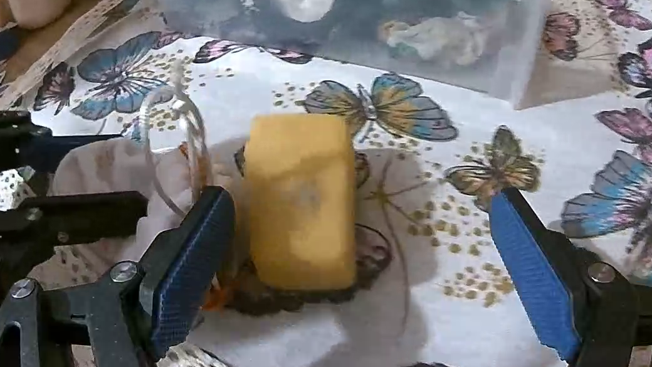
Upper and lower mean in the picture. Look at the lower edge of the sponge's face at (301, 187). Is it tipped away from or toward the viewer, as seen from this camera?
Toward the viewer.

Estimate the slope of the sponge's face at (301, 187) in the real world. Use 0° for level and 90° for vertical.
4 deg.

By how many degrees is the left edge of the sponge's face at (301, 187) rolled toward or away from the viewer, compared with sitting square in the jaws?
1 deg toward the viewer.

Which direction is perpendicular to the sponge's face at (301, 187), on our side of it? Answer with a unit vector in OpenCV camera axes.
x=-0.06, y=-0.54, z=-0.84

